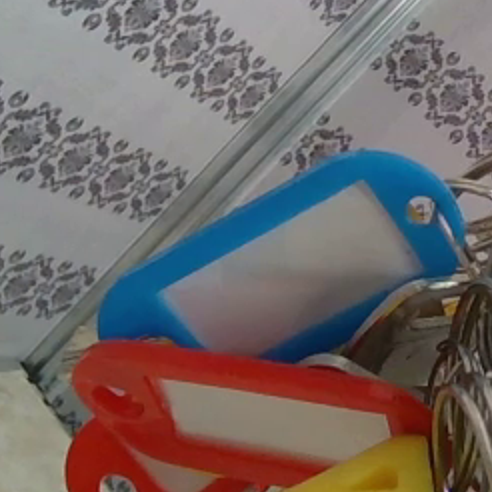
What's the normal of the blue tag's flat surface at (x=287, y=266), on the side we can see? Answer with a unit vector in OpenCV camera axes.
x=-0.29, y=0.18, z=-0.94

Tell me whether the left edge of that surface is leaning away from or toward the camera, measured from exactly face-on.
Away

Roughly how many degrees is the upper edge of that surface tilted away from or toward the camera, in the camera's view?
Toward by 12°

